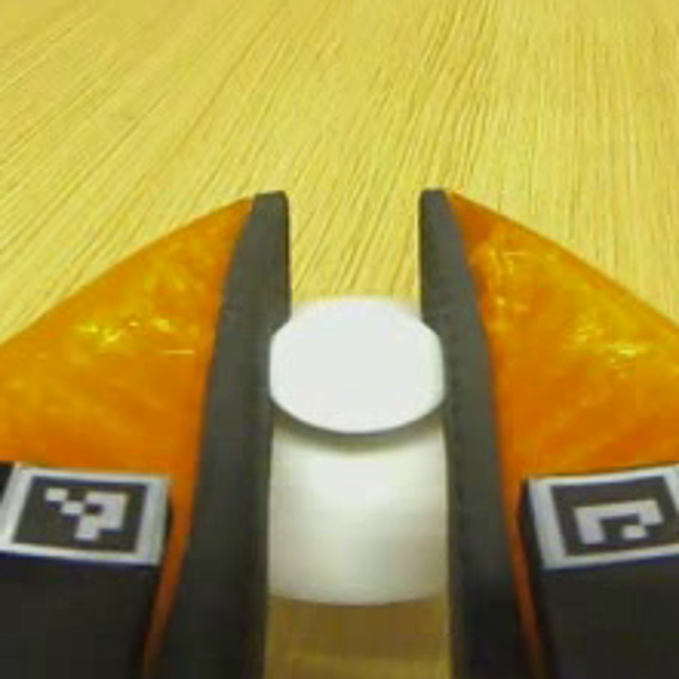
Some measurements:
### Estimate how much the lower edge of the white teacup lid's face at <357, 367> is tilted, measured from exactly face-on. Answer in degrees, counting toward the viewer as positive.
39

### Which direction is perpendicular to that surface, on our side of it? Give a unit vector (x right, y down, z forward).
(-0.01, -0.66, -0.75)

